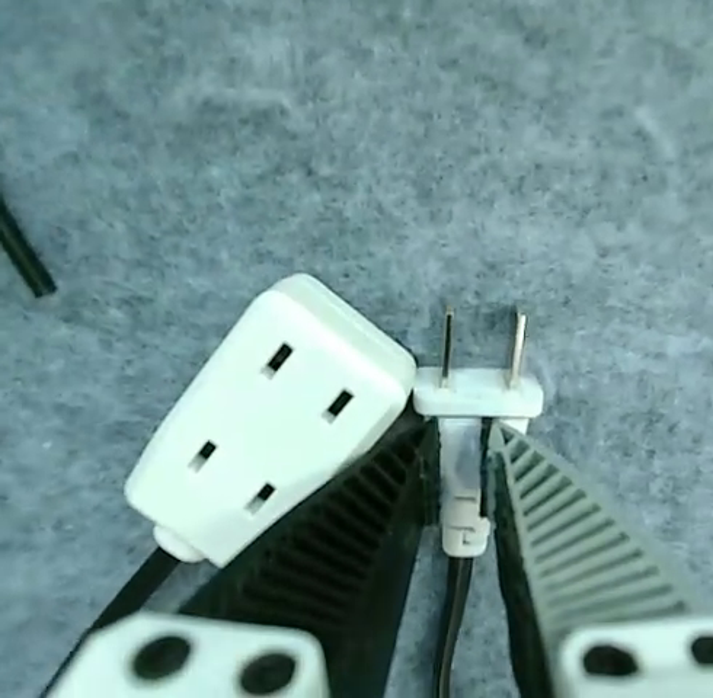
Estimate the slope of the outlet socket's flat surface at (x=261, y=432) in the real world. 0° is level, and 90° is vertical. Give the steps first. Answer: Normal (right, down, forward): (-0.14, 0.27, -0.95)
Up: (-0.10, 0.31, -0.95)
Result: 3°.
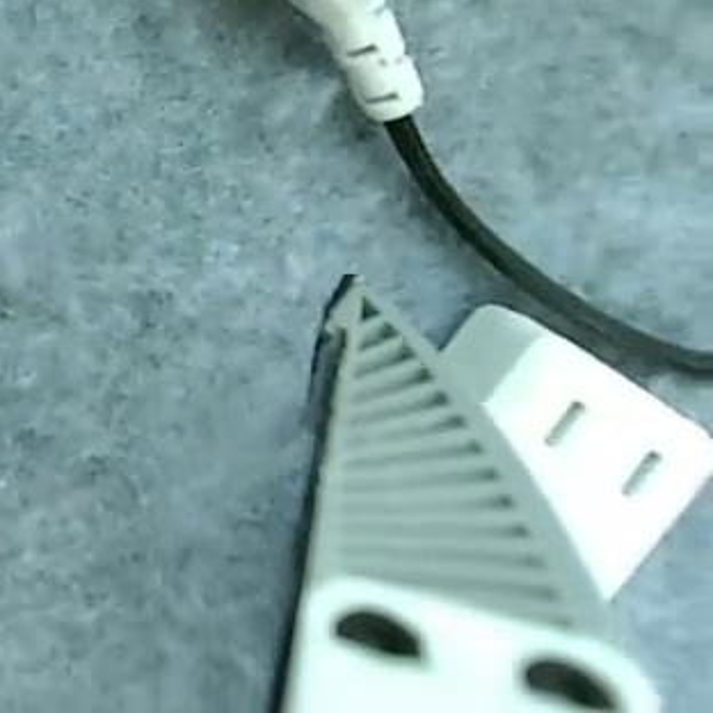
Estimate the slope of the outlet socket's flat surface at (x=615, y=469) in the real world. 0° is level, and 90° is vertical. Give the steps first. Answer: Normal (right, down, forward): (0.30, 0.29, -0.91)
Up: (0.35, 0.34, -0.87)
Result: 4°.
